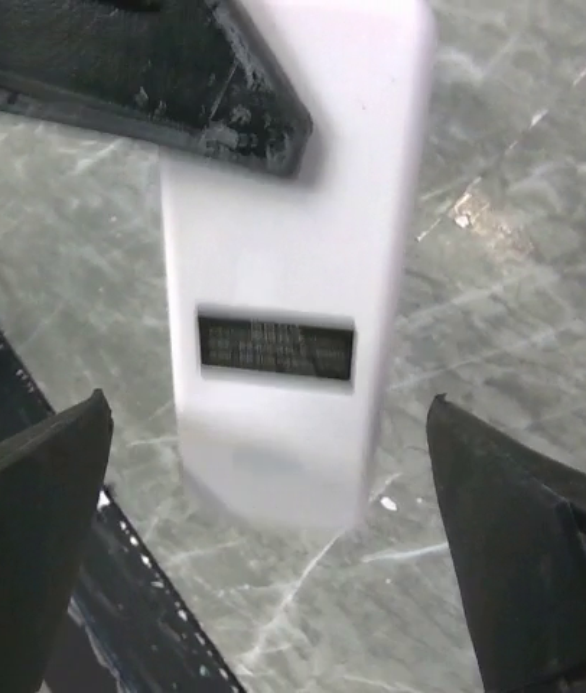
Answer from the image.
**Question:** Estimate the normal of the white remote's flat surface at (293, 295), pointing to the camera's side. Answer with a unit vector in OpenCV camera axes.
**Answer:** [-0.21, 0.46, -0.86]

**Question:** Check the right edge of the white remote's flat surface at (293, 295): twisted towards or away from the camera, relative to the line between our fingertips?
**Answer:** towards

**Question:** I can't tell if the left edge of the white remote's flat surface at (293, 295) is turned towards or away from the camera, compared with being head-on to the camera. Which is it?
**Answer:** away

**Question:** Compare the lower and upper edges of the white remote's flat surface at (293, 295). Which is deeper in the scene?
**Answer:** lower

